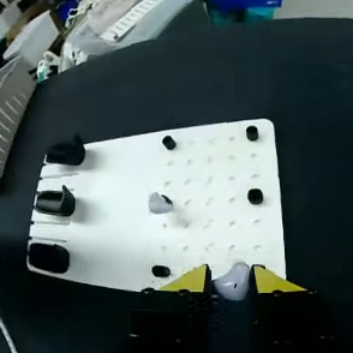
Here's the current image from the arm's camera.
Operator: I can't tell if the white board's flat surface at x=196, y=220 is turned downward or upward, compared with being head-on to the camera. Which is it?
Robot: Up
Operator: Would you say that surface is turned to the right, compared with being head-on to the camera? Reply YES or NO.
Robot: NO
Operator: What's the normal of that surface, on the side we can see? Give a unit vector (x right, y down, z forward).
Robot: [-0.37, -0.37, -0.86]
